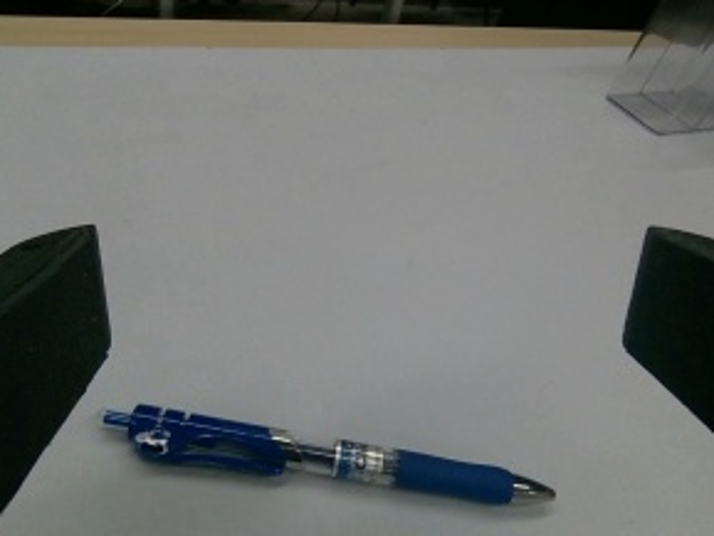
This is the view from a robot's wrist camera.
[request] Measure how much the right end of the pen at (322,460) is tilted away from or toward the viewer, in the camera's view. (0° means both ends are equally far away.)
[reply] away from the viewer by 5°
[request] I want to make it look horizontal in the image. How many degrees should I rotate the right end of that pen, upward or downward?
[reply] turn it upward by 8°
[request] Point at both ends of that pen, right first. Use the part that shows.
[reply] (554,492) and (98,426)
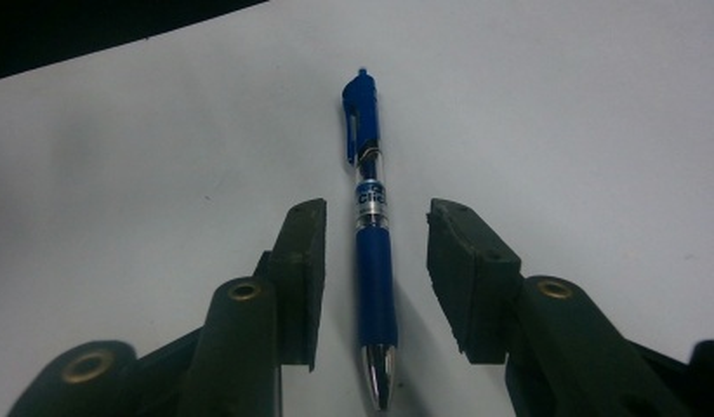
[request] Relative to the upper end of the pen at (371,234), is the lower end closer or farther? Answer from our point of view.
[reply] closer
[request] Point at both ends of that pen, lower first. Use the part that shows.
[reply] (383,409) and (358,70)
